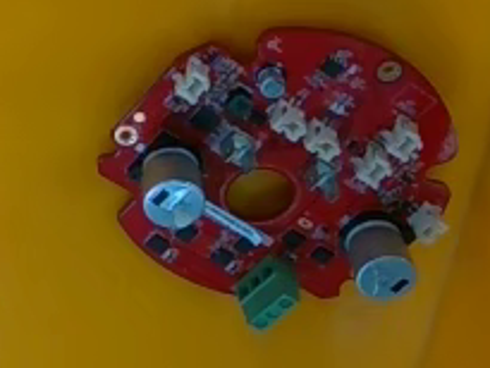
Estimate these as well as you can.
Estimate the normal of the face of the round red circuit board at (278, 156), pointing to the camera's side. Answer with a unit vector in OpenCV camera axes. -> x=0.12, y=0.63, z=-0.76
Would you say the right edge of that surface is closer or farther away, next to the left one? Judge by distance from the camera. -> farther away
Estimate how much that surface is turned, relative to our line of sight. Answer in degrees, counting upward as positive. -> -38
